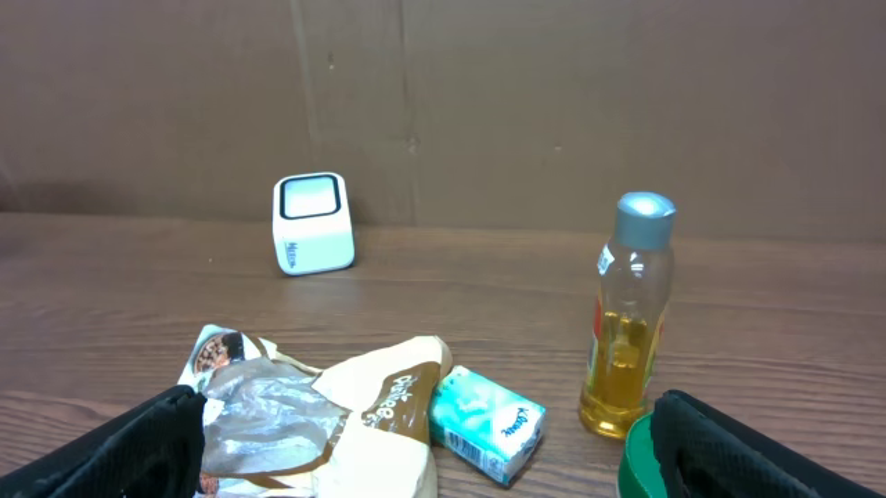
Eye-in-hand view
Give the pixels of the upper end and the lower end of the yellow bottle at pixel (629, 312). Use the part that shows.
(649, 192) and (608, 435)
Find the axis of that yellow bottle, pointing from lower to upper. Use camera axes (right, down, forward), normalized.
[0.00, -0.93, -0.36]
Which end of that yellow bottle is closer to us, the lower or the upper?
upper
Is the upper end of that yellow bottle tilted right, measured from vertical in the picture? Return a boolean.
true
